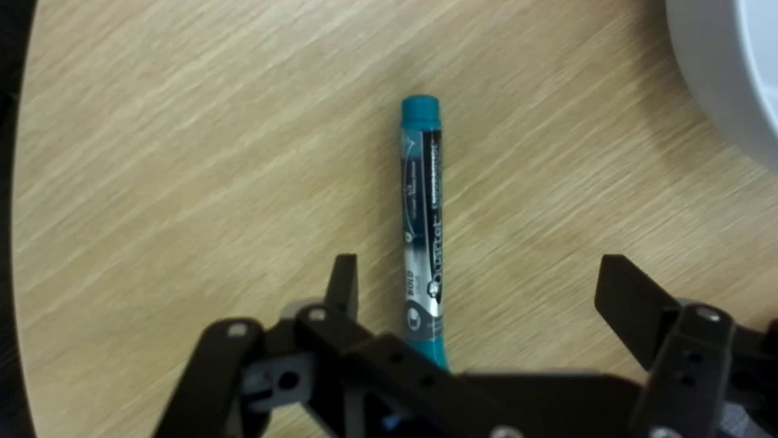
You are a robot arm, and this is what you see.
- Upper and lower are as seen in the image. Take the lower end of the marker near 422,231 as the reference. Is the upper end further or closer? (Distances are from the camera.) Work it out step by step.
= Ends: upper 420,95; lower 425,369
Axis, lower to upper (right, down, forward): [-0.03, -0.98, -0.20]
Result: Closer
